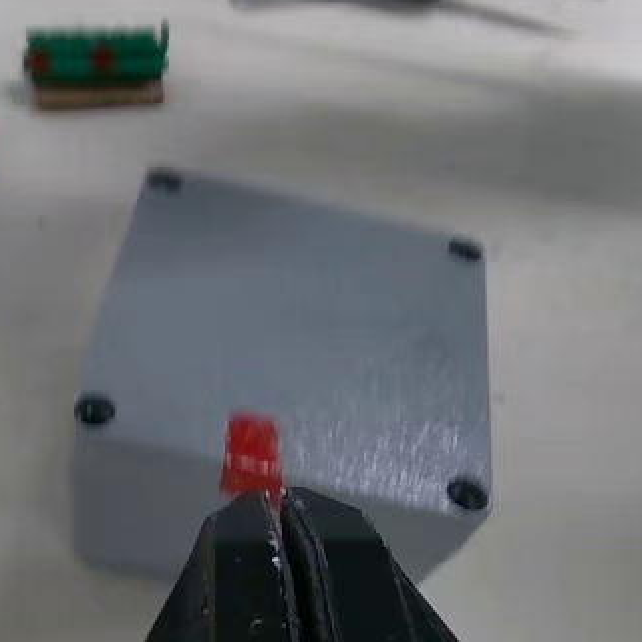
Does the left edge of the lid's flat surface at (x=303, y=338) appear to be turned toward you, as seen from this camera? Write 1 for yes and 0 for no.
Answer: 1
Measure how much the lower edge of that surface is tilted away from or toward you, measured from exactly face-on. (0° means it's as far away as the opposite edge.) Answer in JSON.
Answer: {"direction": "toward", "degrees": 39}
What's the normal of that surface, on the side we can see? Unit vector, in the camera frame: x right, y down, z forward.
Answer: (0.26, -0.63, -0.73)
